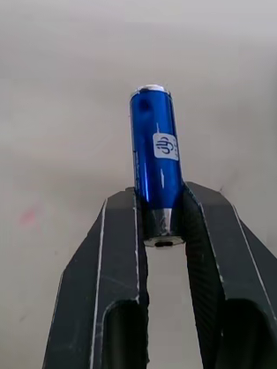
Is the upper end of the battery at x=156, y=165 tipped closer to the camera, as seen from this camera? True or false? false
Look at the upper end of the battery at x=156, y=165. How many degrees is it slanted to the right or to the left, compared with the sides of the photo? 6 degrees to the left
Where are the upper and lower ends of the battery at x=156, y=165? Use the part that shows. x=148, y=85 and x=164, y=246
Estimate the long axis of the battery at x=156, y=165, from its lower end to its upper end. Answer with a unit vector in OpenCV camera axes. x=-0.07, y=-0.92, z=0.39
